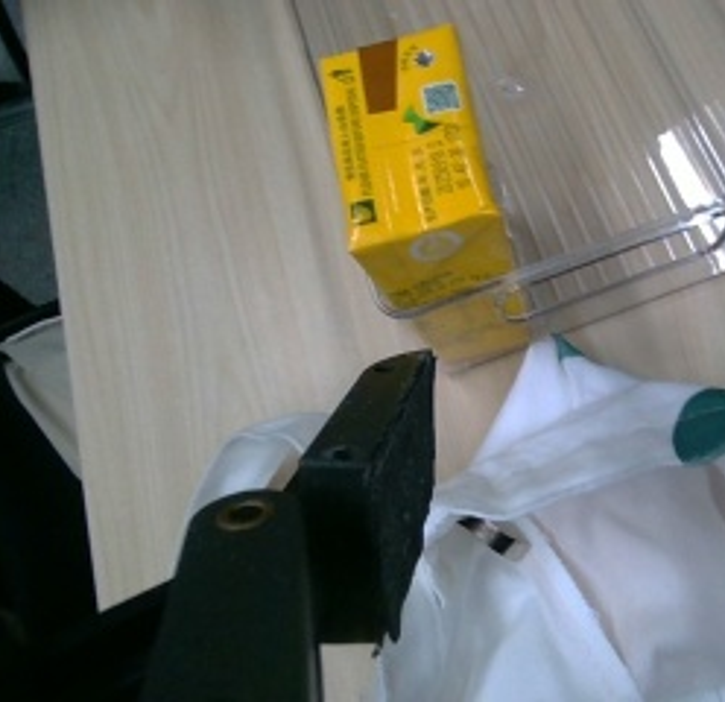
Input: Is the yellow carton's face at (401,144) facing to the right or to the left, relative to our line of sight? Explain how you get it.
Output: Normal (right, down, forward): (-0.33, -0.28, -0.90)
Result: to the left
